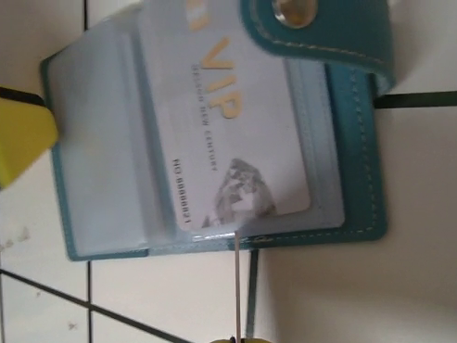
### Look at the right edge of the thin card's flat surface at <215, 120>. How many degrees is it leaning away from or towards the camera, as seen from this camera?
32 degrees towards

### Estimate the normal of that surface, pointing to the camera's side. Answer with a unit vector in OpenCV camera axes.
(-0.51, 0.03, -0.86)

